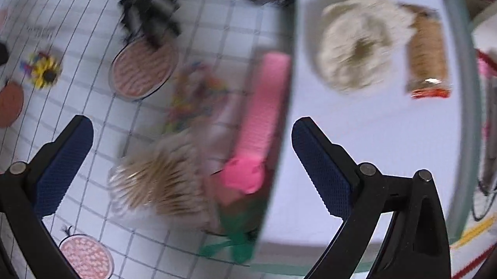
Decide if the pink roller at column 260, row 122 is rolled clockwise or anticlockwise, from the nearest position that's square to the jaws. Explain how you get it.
Ends: upper column 278, row 52; lower column 237, row 191
Axis, lower to upper (right, down, forward): x=0.29, y=-0.95, z=0.12
Fingers: x=-0.21, y=-0.60, z=0.77
Result: Clockwise.
